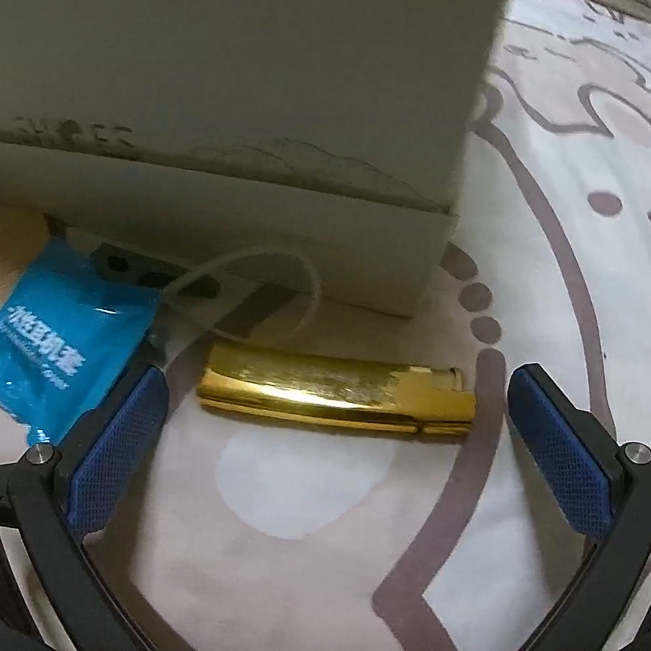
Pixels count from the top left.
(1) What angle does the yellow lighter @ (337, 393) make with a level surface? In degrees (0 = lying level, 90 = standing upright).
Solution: 1°
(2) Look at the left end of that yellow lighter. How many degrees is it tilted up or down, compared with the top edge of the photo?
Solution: 7° up
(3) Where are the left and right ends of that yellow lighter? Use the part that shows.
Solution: (200, 371) and (475, 404)
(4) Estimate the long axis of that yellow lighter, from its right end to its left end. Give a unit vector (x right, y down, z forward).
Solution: x=-0.99, y=-0.13, z=0.03
